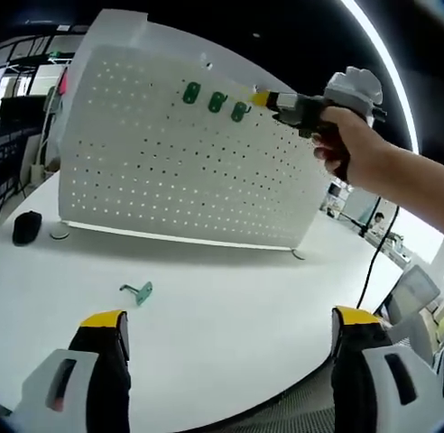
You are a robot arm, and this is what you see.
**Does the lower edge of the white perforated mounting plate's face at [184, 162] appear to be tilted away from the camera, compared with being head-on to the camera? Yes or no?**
Yes

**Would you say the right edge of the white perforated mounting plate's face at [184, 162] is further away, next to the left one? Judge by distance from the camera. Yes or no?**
Yes

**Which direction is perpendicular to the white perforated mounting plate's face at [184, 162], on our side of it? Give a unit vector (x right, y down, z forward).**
(0.36, 0.46, -0.81)

